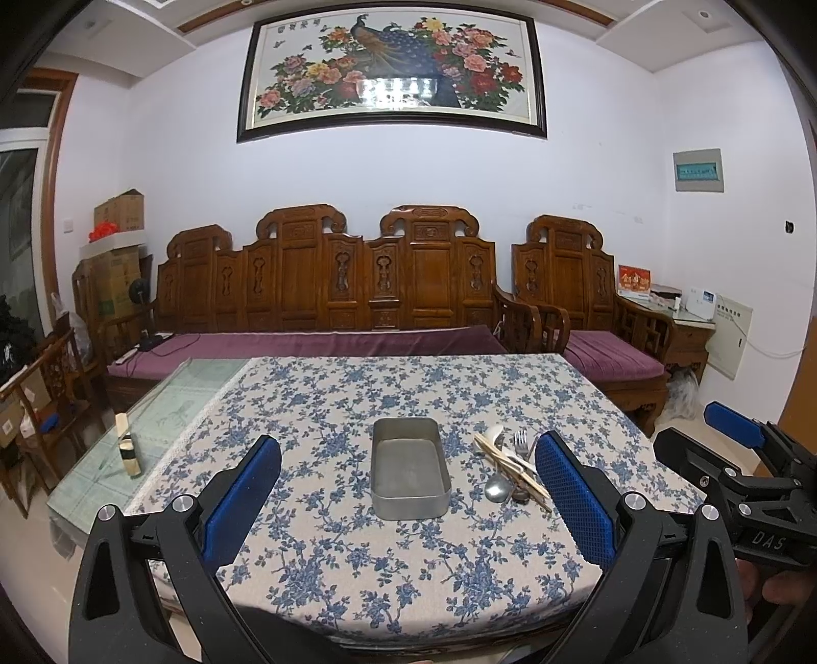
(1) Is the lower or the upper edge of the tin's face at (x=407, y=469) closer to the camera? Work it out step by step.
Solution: Normal (right, down, forward): [0.01, -0.94, -0.33]
Result: lower
